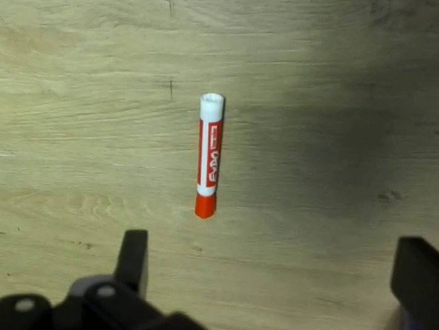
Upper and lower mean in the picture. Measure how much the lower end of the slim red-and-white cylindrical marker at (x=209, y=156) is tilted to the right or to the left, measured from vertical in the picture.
3° left.
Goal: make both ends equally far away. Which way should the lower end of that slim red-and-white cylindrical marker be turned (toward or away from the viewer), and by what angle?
Turn it 32° toward the viewer.
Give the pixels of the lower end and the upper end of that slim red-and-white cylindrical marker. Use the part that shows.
(x=206, y=219) and (x=213, y=92)
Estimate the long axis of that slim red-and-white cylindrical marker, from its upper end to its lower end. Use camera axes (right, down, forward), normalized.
x=-0.06, y=0.85, z=0.53
